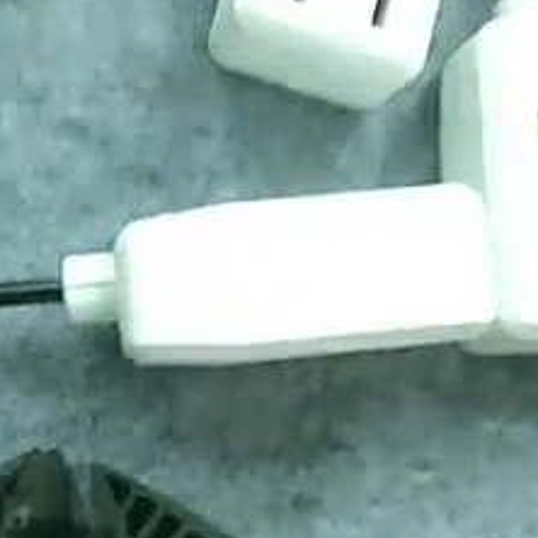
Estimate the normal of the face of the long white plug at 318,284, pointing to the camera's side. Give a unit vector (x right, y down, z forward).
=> [0.18, -0.16, -0.97]
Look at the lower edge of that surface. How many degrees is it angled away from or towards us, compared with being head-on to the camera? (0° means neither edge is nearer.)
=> 9° towards us
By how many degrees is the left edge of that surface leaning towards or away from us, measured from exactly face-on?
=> 13° towards us
